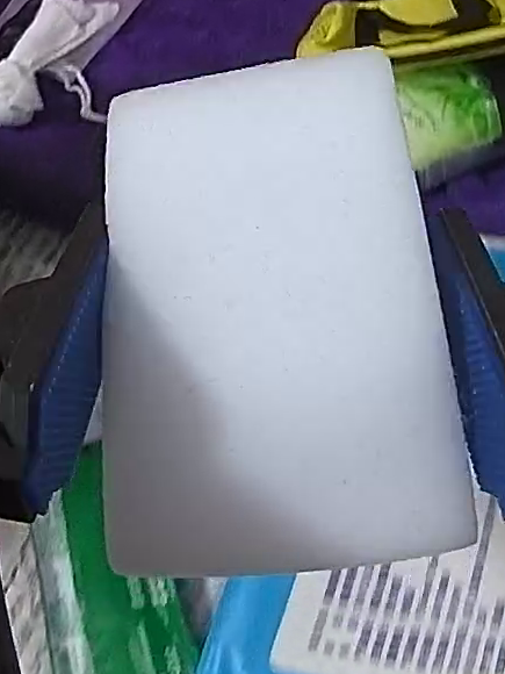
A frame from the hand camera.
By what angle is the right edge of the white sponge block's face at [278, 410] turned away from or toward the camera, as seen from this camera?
Toward by 11°
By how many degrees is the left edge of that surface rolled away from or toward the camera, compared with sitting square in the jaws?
Away by 12°
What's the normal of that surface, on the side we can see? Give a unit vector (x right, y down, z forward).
[-0.23, 0.06, -0.97]
